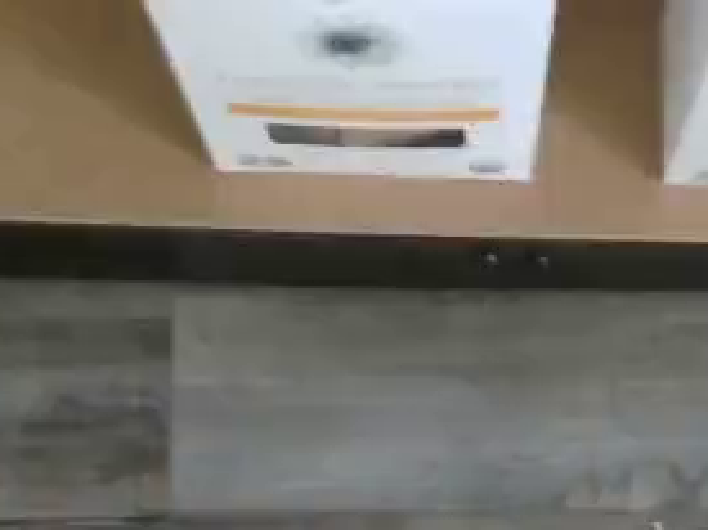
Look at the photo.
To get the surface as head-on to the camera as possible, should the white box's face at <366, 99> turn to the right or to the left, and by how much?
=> turn it 3° to the right
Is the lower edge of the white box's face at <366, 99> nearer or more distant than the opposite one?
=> more distant
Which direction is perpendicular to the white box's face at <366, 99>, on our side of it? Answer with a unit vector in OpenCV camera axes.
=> [-0.02, 0.95, -0.30]
